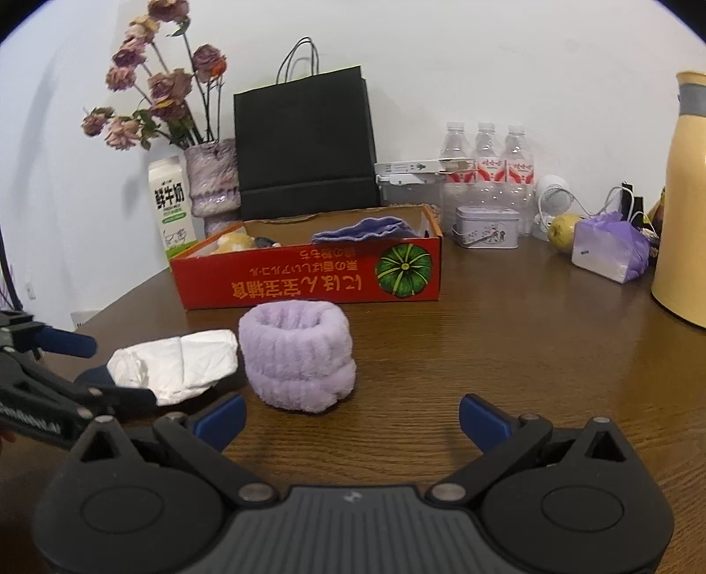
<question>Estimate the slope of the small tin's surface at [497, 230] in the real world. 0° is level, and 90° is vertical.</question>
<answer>86°.</answer>
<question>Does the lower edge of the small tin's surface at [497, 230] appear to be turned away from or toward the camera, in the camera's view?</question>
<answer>Away.</answer>
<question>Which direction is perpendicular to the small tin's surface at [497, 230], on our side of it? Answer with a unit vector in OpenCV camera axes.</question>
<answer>(-0.09, 0.31, -0.95)</answer>
